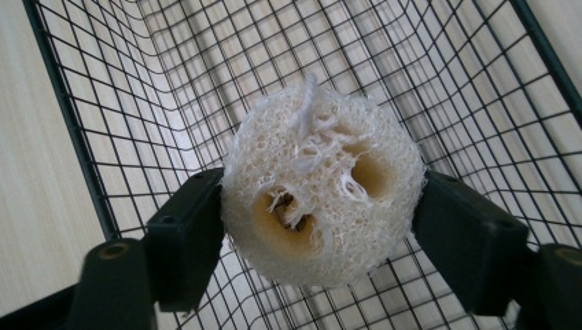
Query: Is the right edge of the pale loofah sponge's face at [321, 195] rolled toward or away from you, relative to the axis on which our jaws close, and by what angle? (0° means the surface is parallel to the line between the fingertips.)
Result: 0°
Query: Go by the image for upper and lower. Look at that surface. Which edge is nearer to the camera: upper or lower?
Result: upper
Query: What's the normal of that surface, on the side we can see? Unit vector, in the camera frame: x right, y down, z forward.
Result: (0.01, 0.15, -0.99)
